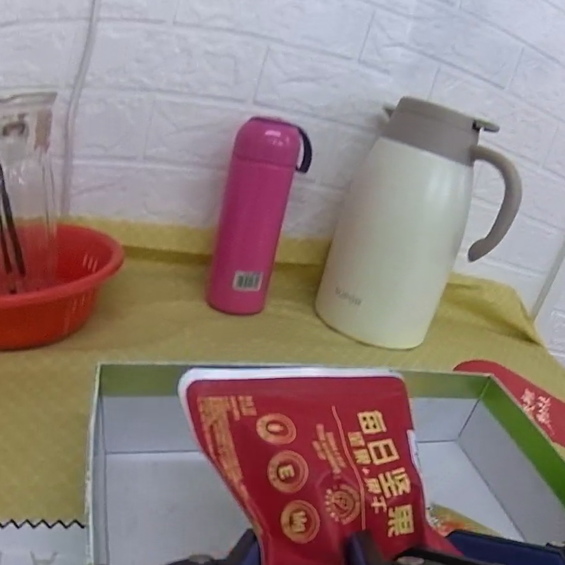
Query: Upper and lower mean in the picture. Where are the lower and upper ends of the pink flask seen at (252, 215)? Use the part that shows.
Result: (229, 313) and (277, 119)
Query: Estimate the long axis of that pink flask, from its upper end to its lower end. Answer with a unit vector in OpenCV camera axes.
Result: [-0.23, 0.93, 0.29]
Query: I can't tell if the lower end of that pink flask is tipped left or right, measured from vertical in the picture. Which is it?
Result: left
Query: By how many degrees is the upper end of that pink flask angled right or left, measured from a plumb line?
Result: 2° right
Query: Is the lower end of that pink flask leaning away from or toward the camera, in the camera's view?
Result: away
